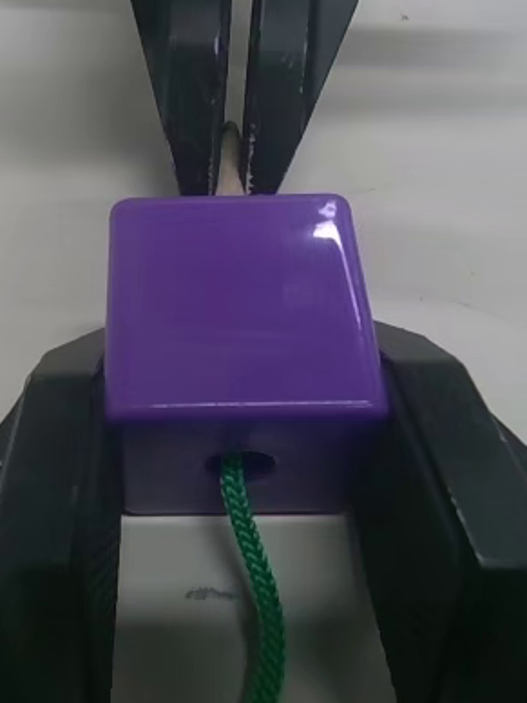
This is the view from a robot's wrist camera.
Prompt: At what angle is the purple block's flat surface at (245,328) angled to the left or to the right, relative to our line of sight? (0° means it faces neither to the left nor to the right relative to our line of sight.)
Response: 4 degrees right

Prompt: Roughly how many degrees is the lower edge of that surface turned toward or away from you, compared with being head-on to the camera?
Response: 34 degrees toward

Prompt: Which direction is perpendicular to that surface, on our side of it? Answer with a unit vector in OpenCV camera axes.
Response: x=0.07, y=-0.54, z=-0.84

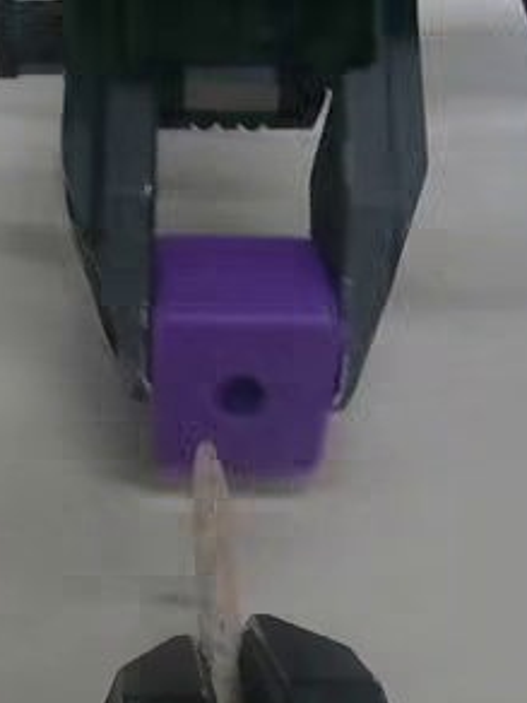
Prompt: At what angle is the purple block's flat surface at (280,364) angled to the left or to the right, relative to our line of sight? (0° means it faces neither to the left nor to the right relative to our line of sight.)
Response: 7 degrees right

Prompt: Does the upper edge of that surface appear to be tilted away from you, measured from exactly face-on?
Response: no

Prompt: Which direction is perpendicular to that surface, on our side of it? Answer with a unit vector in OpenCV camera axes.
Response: x=0.09, y=0.51, z=-0.86

